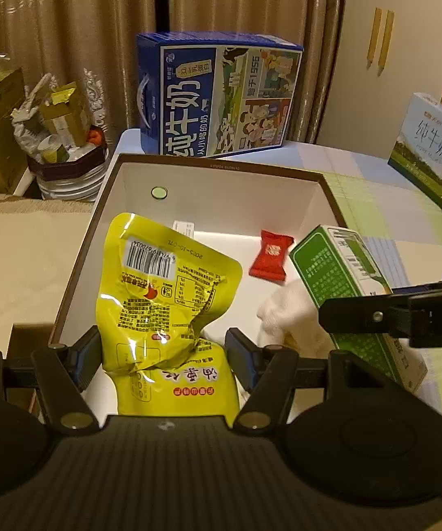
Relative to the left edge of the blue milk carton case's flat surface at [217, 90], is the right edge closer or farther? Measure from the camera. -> Farther
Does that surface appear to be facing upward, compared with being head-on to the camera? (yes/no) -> No
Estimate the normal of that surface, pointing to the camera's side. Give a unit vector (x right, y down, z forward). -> [0.47, 0.74, -0.48]
